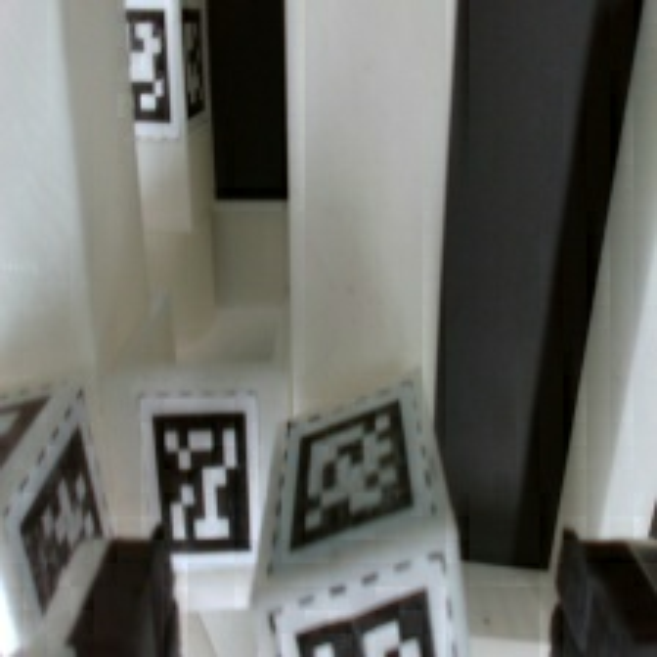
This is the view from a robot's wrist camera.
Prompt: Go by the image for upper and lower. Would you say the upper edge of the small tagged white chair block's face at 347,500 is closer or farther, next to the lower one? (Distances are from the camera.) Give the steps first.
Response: Normal (right, down, forward): x=-0.24, y=-0.90, z=-0.36
Result: farther

